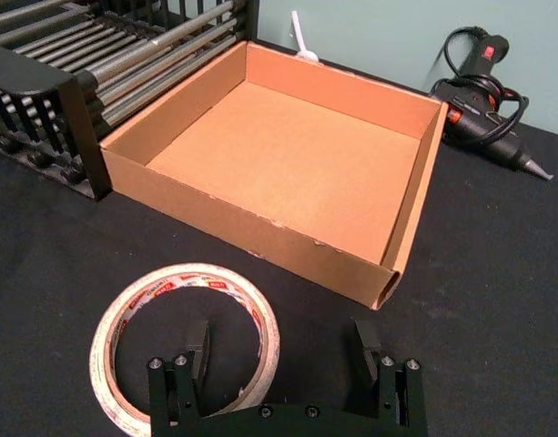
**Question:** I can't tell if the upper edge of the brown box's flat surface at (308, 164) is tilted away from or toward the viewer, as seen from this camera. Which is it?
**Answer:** Away

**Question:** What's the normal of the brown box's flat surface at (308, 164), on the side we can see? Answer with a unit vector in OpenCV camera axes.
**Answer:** [0.10, -0.67, -0.74]

